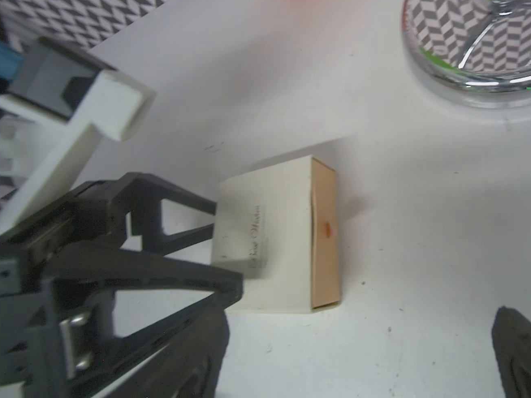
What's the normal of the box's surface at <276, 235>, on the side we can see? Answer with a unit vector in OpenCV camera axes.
[-0.62, -0.22, -0.75]
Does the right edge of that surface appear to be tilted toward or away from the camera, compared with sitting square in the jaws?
Toward
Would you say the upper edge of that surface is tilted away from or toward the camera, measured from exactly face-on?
Away
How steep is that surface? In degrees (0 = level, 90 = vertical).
0 deg
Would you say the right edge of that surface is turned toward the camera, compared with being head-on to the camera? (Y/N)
Y
